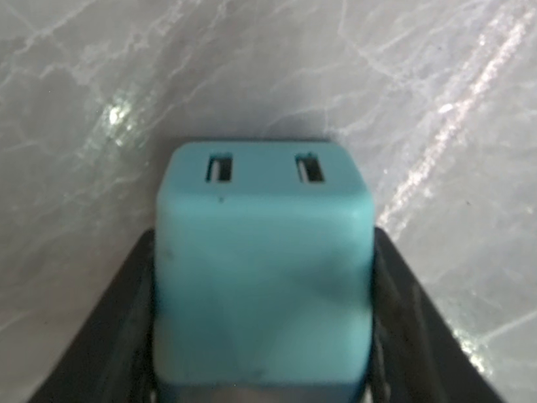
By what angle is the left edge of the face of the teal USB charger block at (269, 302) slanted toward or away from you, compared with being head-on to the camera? 5 degrees toward.
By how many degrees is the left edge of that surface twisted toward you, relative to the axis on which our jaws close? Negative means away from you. 4
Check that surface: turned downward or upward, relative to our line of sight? Down.
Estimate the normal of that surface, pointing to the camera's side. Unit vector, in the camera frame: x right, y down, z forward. (0.07, 0.38, -0.92)
